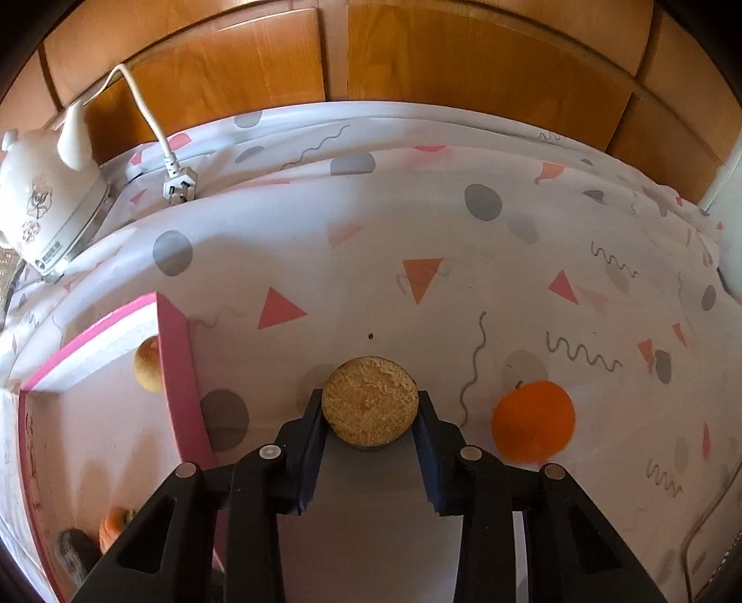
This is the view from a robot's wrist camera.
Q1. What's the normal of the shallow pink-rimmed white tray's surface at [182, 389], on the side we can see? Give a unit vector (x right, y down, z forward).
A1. (0.90, -0.34, 0.25)

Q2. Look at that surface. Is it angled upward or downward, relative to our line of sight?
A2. Up.

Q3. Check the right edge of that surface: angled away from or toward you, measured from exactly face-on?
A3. Away.

